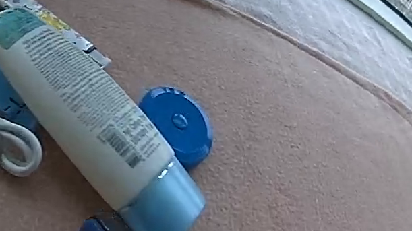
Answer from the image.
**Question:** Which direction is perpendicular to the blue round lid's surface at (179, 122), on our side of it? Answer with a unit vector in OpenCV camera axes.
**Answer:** [0.53, -0.57, -0.63]

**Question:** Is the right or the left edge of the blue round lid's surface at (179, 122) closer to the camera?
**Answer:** The left edge.

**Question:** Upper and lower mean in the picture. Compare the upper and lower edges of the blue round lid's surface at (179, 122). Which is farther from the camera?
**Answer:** The upper edge.

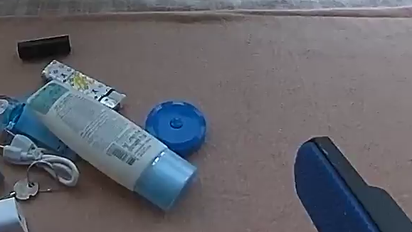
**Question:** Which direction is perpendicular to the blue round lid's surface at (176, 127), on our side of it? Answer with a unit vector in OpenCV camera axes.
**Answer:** [0.11, -0.61, -0.79]

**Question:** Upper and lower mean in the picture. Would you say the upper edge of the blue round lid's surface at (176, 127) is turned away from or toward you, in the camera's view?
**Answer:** Away from me.

